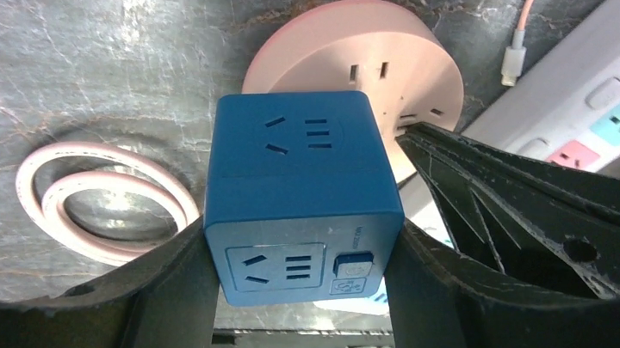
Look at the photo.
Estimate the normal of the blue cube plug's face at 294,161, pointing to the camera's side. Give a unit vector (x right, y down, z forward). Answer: [0.03, -0.65, -0.76]
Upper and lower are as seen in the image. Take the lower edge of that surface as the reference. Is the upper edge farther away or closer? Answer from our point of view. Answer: Farther away.
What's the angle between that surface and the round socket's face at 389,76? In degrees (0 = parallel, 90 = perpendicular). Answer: 88°.
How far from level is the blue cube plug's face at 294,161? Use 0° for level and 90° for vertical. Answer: 87°.
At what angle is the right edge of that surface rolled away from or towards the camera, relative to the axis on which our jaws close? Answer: 2° away from the camera.
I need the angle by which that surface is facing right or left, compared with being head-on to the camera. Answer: 0°.
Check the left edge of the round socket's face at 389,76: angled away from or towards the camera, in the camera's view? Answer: Towards the camera.
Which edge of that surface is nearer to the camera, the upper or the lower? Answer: The upper edge.
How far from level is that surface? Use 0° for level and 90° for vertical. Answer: 4°.
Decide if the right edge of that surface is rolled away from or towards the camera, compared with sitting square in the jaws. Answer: Away from the camera.
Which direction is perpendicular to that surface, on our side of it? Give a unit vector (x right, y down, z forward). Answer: [0.20, 0.72, -0.66]
